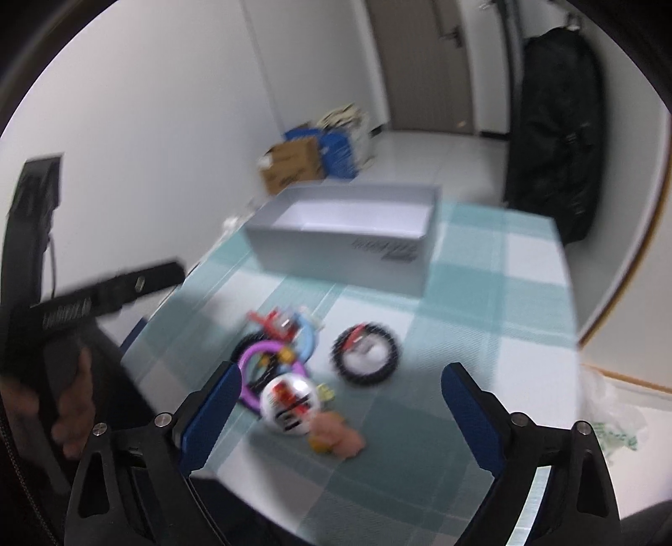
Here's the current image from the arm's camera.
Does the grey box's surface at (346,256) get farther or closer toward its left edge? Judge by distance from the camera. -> Farther.
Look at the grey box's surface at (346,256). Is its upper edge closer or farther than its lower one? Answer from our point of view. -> Closer.
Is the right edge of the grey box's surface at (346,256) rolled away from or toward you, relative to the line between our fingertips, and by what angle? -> Toward by 23 degrees.
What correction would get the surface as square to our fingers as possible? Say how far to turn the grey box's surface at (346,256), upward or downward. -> Turn it up by 35 degrees.
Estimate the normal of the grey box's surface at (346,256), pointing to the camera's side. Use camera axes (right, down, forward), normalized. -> [-0.41, 0.66, -0.63]
